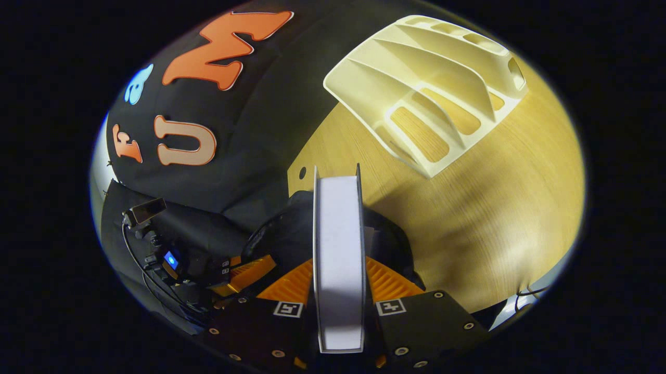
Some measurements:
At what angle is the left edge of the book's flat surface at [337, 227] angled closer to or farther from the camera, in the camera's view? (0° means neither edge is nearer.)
4° farther from the camera
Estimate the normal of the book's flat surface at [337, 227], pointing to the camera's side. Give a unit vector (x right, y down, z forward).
(-0.09, -0.38, -0.92)
